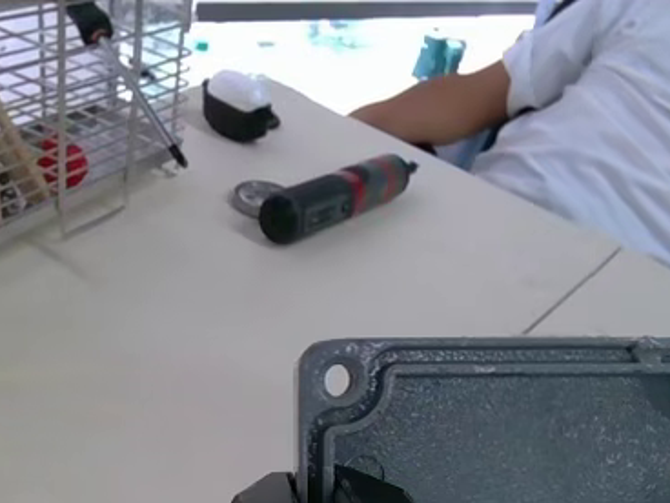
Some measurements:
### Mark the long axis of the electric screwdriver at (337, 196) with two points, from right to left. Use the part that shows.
(416, 163) and (261, 227)

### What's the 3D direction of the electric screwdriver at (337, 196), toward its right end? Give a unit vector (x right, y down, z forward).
[0.58, -0.27, 0.77]

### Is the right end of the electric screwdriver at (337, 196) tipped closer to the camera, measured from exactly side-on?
no

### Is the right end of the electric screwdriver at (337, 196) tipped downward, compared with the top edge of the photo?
no

